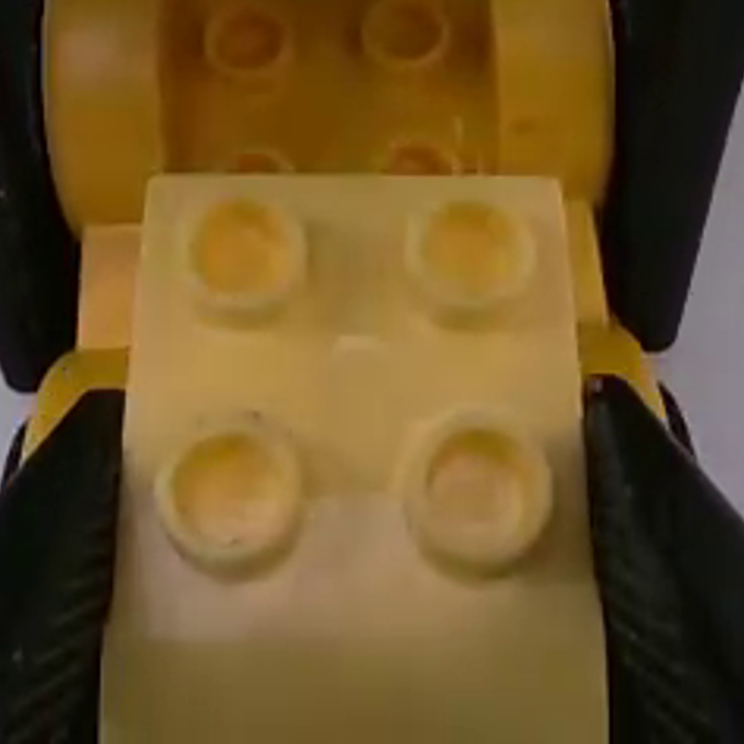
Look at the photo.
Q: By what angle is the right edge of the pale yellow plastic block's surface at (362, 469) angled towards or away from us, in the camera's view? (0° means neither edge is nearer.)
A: 1 deg away from us.
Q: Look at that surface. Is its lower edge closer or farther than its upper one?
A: Closer.
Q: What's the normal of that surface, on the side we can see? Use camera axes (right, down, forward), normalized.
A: (0.02, -0.27, -0.96)
